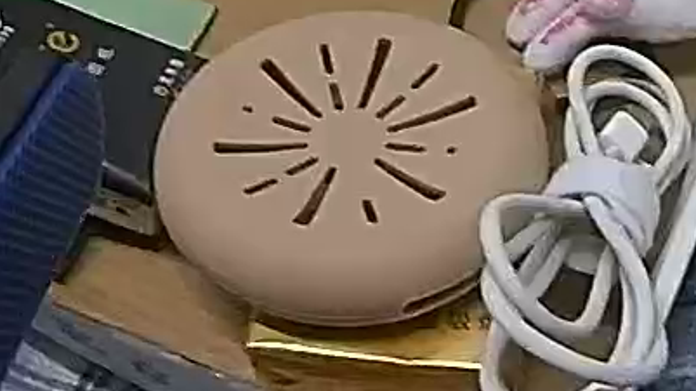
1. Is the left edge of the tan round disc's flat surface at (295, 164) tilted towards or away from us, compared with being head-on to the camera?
away from us
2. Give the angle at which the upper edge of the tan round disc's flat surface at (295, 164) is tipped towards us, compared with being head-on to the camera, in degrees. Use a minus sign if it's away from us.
-41
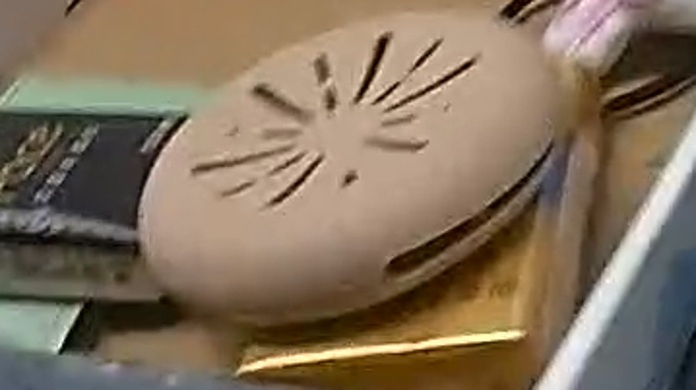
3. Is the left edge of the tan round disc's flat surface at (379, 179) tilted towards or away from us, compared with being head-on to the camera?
away from us
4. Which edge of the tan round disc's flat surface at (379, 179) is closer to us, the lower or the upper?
the lower edge
